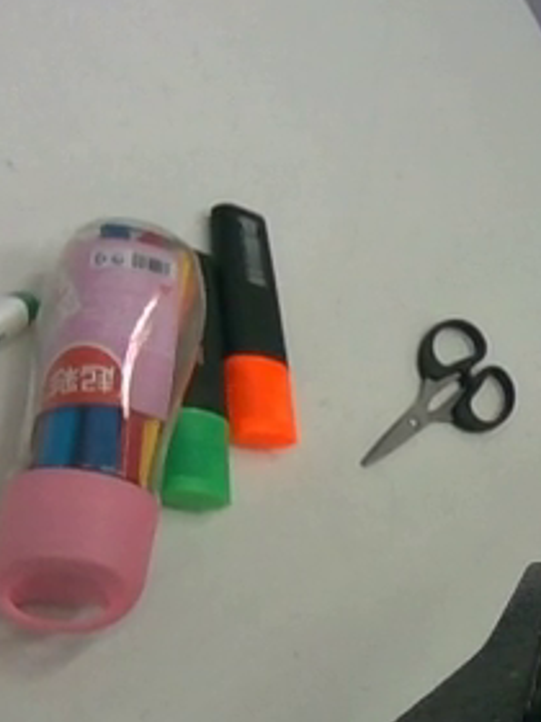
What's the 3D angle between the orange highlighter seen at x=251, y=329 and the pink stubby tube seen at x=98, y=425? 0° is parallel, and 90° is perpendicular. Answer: 14 deg
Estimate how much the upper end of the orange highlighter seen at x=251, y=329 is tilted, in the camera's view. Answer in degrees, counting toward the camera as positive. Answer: -31
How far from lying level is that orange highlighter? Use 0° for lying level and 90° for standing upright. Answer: 2 deg
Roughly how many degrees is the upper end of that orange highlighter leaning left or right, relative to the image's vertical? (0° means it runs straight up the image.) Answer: 8 deg left
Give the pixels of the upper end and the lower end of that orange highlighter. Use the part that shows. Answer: x=234, y=204 and x=268, y=449
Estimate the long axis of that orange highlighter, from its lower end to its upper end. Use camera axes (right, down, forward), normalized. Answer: (-0.10, -0.87, 0.48)
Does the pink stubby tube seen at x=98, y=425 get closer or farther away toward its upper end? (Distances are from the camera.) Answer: farther away
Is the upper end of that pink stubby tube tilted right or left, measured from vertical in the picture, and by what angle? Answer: 13 deg right
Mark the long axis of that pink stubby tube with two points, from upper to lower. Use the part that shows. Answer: x=143, y=224 and x=53, y=632
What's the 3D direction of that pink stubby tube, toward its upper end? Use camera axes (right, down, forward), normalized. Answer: (0.13, -0.85, 0.52)
